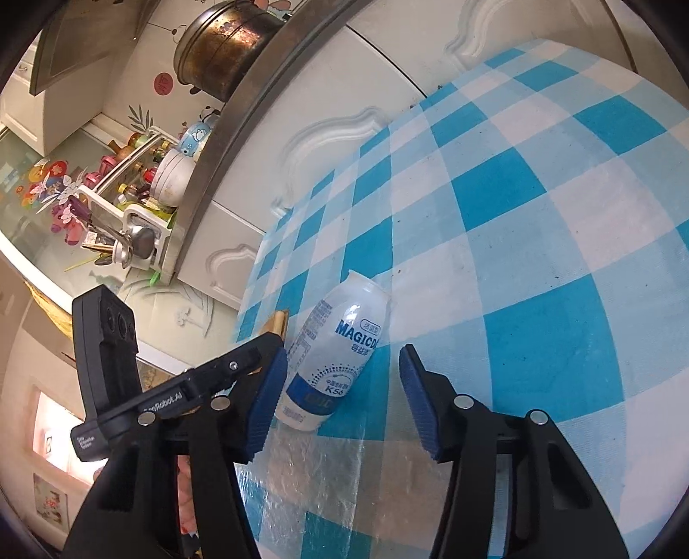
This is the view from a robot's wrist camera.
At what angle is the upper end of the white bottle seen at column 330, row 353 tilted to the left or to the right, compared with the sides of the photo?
27° right.

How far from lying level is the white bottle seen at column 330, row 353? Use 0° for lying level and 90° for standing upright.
5°.

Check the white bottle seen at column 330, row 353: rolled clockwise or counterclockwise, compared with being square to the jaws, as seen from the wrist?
CW.

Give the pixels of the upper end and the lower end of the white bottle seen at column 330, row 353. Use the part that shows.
column 368, row 277 and column 292, row 428

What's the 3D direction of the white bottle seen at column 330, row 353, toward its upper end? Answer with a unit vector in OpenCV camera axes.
(0.44, -0.90, 0.04)

